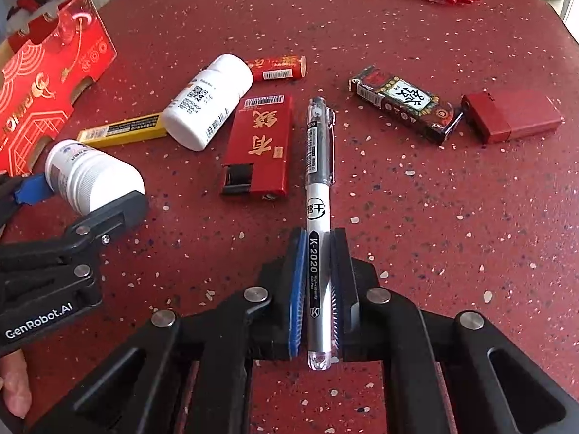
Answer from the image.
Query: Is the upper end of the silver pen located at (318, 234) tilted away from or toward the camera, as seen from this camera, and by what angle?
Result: 29 deg away
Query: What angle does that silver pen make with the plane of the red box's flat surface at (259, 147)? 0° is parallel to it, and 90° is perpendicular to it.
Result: 2 deg
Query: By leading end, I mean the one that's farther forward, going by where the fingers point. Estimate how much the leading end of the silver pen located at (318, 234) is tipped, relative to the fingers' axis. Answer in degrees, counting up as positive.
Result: 38
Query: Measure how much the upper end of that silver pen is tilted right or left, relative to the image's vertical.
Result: 0 deg
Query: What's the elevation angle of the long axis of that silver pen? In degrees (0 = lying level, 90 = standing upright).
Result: 2 deg
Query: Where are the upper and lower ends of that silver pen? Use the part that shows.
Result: (318, 97) and (318, 370)
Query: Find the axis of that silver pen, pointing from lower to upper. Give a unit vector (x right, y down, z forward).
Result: [0.05, -0.90, 0.44]
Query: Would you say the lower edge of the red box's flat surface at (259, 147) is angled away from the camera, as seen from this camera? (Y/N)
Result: N
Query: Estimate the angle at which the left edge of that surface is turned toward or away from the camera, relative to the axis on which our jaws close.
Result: 6 deg away
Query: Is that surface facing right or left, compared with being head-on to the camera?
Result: Left
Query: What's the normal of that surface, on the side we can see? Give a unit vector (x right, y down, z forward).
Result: [-0.19, -0.41, -0.89]
